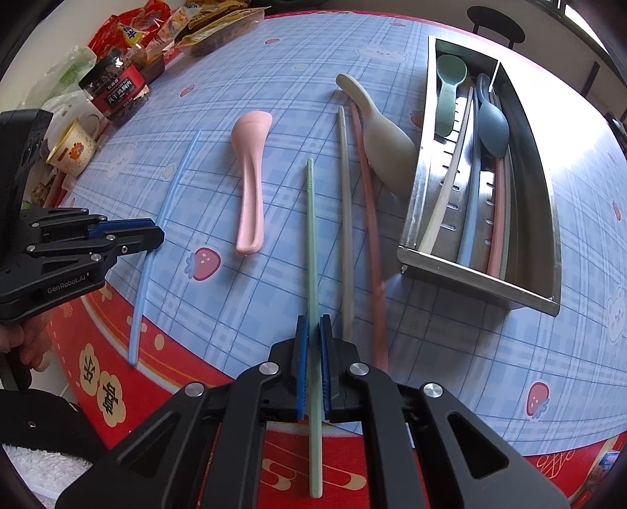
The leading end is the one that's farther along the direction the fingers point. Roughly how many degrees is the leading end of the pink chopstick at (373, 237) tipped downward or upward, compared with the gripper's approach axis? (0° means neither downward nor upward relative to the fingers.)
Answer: 58 degrees up
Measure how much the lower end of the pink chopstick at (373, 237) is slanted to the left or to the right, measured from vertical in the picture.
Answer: 6 degrees right
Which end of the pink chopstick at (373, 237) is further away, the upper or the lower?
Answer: Upper
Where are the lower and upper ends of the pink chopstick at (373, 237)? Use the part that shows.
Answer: (379, 371) and (352, 104)
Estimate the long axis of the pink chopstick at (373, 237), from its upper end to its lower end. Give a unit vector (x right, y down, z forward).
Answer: (0.01, 0.95, -0.32)
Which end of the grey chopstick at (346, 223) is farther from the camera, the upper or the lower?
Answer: Upper
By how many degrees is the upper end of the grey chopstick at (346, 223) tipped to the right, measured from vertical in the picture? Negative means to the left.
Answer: -1
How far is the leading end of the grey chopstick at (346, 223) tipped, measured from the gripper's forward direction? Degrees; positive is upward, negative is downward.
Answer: 59
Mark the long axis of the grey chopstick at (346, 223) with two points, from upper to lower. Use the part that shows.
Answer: (340, 106) and (346, 340)
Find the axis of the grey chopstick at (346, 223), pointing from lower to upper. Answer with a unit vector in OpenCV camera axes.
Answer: (0.03, -0.95, 0.31)
